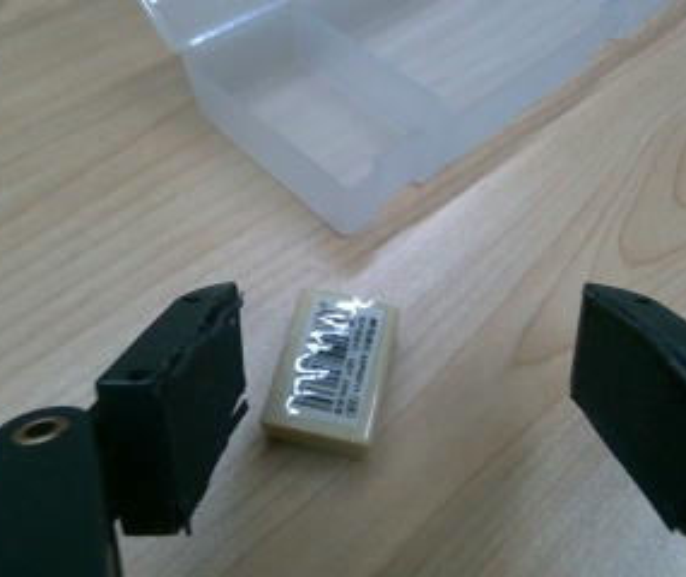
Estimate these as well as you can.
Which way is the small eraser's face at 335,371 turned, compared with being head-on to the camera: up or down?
Up
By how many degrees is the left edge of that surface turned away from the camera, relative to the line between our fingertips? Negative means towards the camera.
2
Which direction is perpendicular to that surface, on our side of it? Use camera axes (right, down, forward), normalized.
x=-0.07, y=-0.48, z=-0.87
